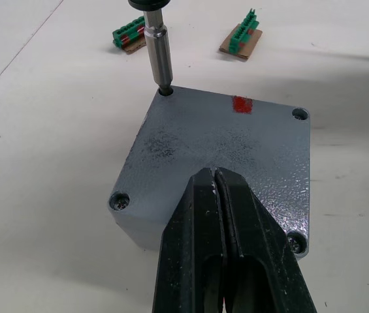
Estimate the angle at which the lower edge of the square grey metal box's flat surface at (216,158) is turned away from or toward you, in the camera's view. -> 31 degrees toward.
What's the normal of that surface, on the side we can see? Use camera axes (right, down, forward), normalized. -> (0.01, -0.52, -0.85)
